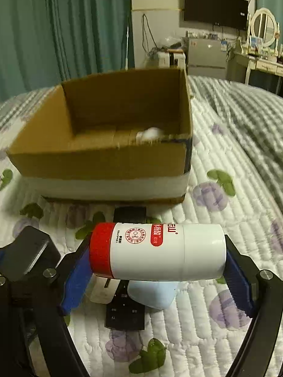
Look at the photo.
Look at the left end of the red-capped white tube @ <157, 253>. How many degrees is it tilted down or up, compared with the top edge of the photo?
0 degrees.
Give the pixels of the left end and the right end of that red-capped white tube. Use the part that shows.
<89, 250> and <225, 251>
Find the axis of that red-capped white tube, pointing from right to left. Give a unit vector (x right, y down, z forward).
(-1.00, 0.00, 0.10)
